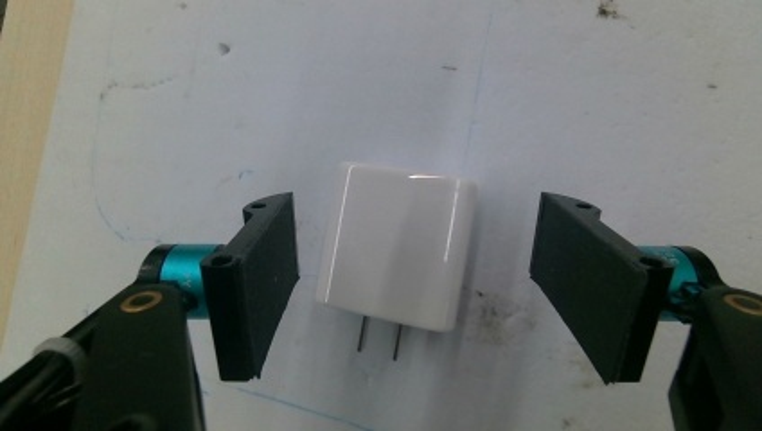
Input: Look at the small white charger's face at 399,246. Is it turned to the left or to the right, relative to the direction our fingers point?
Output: To the left
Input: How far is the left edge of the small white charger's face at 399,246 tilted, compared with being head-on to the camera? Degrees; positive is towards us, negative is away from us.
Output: -11
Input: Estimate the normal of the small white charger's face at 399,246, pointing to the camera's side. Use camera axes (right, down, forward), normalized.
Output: [-0.23, -0.06, -0.97]
